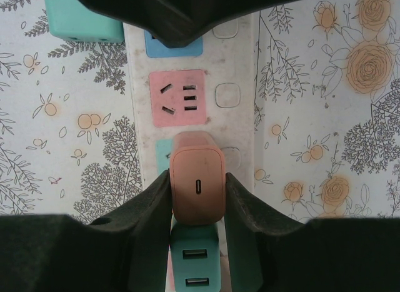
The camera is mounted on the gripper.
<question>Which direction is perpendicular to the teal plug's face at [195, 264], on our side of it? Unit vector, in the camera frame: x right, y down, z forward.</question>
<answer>(0.03, 0.22, -0.97)</answer>
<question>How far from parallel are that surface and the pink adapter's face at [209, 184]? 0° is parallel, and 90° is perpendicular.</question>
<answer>3°</answer>
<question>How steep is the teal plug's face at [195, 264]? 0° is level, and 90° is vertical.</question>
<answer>5°</answer>
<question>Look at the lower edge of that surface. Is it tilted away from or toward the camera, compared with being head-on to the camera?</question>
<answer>away from the camera</answer>
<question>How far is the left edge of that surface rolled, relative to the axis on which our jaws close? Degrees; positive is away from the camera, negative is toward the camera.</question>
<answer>-2</answer>
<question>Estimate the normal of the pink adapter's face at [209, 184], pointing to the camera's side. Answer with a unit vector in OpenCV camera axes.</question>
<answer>(0.01, 0.18, -0.98)</answer>
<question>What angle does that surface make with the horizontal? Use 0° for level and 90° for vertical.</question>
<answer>7°</answer>
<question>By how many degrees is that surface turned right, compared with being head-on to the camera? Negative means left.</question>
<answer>3</answer>
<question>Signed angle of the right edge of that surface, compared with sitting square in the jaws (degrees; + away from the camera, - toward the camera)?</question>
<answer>1</answer>
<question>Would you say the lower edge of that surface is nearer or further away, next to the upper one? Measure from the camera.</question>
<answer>further away</answer>
